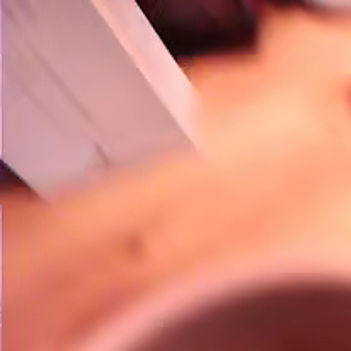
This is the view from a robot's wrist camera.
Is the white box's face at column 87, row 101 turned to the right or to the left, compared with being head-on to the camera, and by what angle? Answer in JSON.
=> {"direction": "right", "degrees": 5}
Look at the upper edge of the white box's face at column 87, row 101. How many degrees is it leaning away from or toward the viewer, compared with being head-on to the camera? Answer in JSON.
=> {"direction": "toward", "degrees": 45}
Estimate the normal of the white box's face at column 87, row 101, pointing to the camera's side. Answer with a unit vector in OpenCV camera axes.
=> x=0.12, y=0.75, z=-0.65
